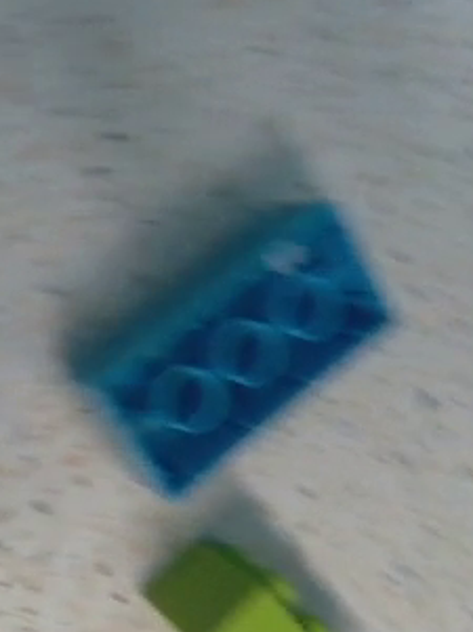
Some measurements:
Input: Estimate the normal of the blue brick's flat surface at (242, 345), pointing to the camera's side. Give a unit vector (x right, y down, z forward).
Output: x=0.50, y=0.08, z=-0.86
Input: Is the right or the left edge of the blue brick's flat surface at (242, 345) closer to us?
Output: The left edge
